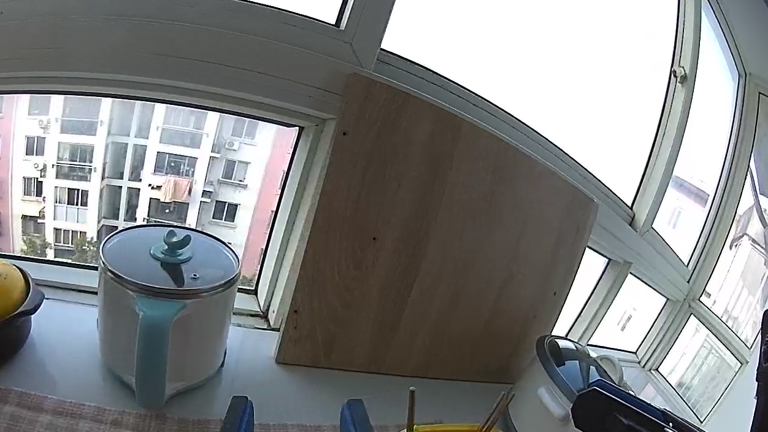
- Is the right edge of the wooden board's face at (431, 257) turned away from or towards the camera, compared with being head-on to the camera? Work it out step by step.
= Normal (right, down, forward): x=0.40, y=0.20, z=-0.90
Result: Away from the camera
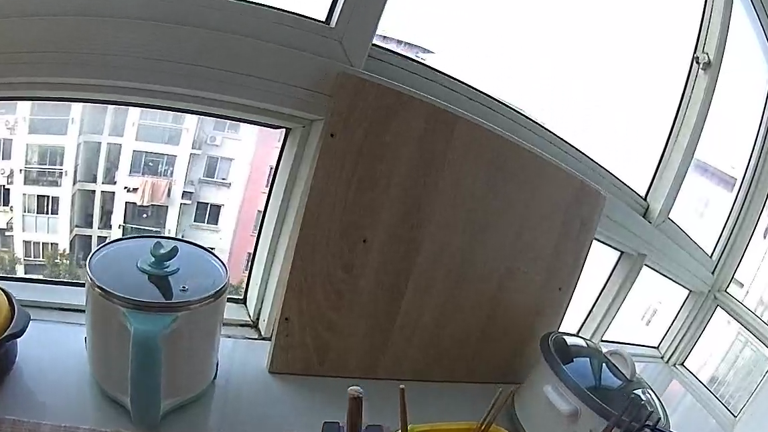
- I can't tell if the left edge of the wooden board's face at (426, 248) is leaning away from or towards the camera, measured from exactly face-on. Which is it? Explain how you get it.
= Normal (right, down, forward): x=0.41, y=0.20, z=-0.89
Result: Towards the camera
